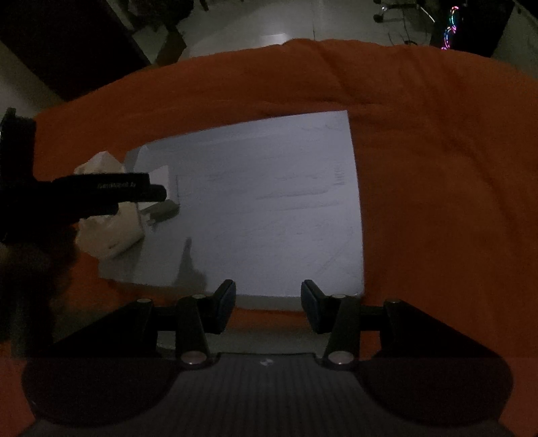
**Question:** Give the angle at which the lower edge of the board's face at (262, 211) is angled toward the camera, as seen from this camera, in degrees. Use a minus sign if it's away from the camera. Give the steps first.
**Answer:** Normal (right, down, forward): [-0.26, -0.33, -0.91]
Result: 22

